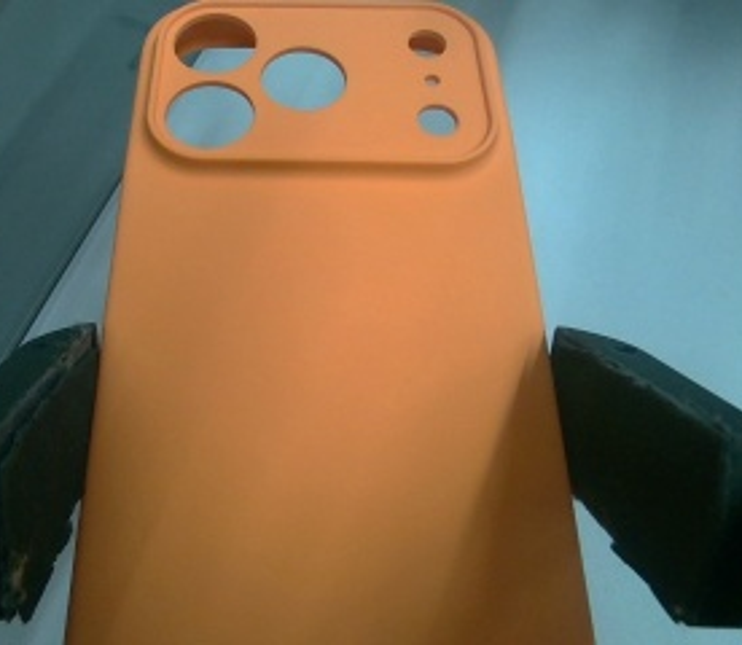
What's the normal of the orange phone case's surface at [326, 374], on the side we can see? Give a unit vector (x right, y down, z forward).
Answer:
(0.17, -0.36, -0.92)
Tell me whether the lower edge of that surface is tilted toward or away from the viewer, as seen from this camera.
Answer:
toward the viewer
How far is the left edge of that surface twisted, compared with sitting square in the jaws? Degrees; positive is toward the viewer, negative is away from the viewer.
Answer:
1
